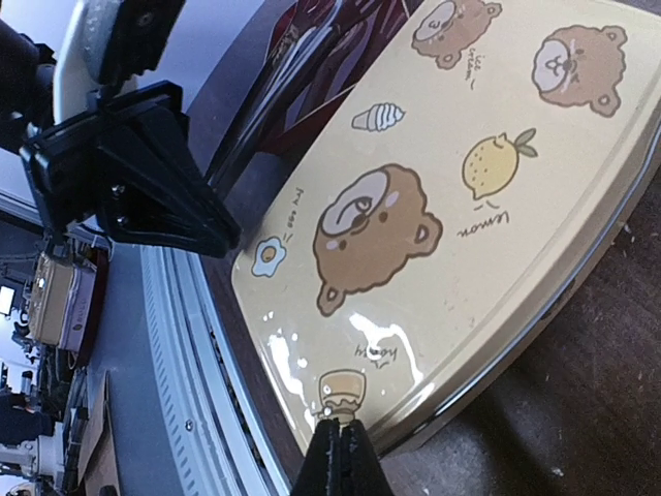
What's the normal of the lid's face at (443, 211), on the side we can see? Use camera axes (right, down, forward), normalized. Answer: (-0.67, -0.29, -0.68)
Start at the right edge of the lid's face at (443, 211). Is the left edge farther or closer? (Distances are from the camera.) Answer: farther
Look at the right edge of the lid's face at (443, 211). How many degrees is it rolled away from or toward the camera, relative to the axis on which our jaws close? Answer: 40 degrees toward the camera
